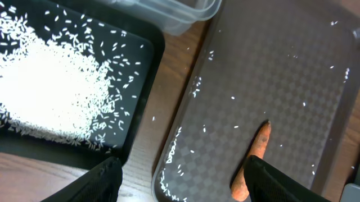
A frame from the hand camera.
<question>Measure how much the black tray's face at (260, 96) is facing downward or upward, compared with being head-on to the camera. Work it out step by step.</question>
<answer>Normal (right, down, forward): [0.22, 0.04, -0.98]
Result: 1 deg down</answer>
